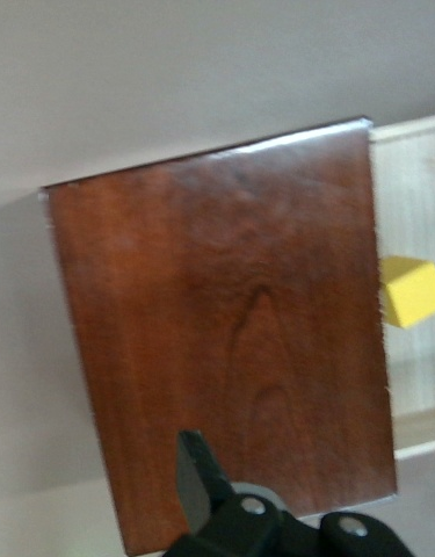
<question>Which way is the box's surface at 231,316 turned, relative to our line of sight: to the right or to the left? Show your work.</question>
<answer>Normal (right, down, forward): [0.33, 0.19, -0.92]
Result: right</answer>
